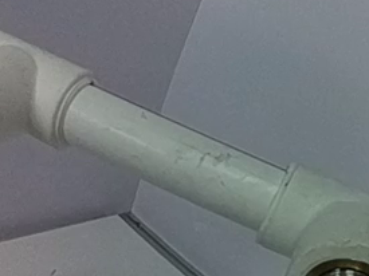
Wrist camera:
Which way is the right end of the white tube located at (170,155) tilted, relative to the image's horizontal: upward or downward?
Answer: Downward
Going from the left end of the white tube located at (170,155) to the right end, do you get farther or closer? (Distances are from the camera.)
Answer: Closer
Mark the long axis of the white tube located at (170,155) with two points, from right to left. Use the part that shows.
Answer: (272,203) and (69,105)
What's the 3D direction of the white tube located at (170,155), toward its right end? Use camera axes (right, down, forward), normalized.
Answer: (0.87, 0.41, -0.26)
